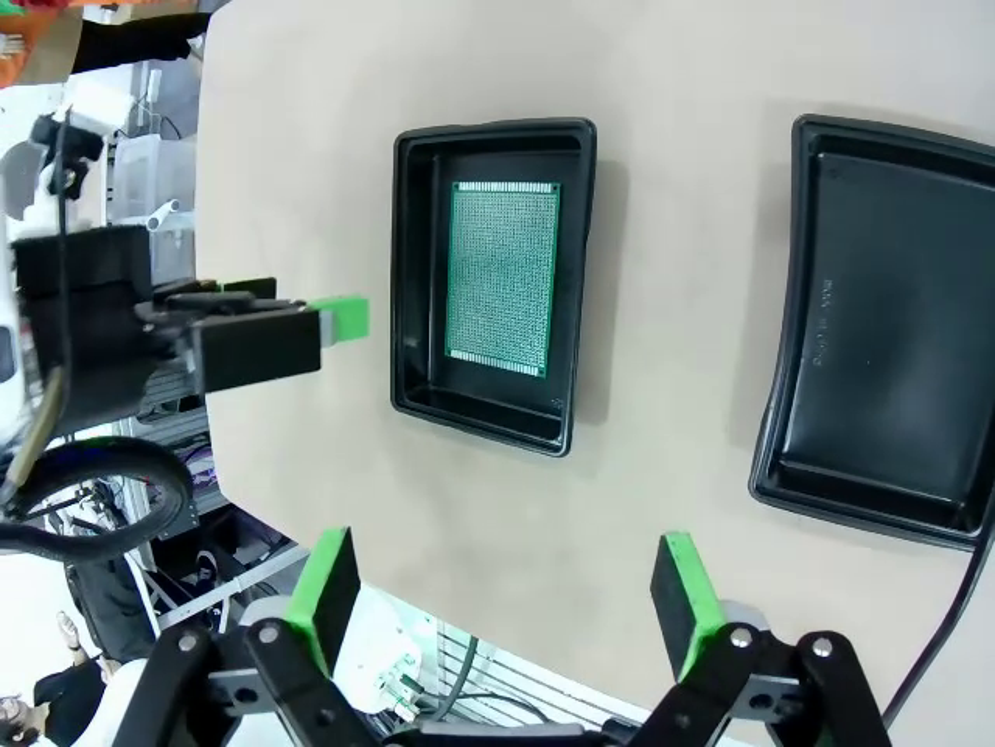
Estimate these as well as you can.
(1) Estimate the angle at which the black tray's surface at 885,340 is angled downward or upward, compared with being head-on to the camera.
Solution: Down by 8°
